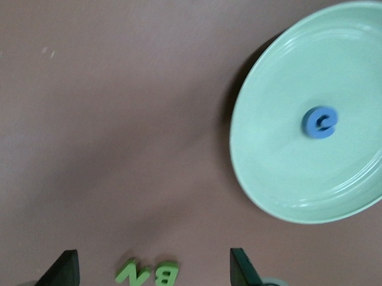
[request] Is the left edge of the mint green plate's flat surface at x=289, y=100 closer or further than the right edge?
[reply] closer
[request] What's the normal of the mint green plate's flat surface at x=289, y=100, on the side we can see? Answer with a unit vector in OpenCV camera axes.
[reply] [0.17, 0.26, -0.95]
